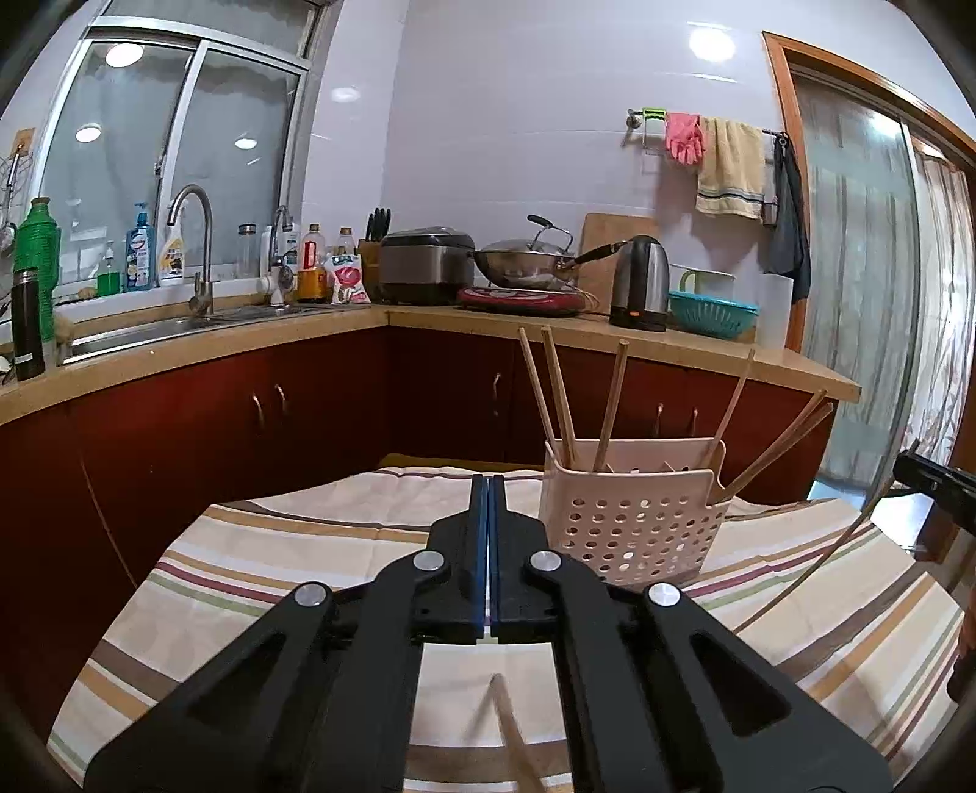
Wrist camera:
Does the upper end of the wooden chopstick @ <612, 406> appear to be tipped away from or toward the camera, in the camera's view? toward
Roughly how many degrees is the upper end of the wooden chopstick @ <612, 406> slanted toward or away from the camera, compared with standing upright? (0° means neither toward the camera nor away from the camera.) toward by 15°
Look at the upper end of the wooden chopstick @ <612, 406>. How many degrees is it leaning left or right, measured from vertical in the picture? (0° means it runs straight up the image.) right by 12°
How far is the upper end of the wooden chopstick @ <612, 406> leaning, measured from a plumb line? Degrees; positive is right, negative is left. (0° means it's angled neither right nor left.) 3
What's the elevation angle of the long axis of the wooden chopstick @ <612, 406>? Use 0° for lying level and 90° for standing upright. 74°
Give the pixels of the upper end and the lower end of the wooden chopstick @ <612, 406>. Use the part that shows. <625, 339> and <596, 472>
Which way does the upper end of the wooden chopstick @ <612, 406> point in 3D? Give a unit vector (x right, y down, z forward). x=0.00, y=-0.84, z=-0.55
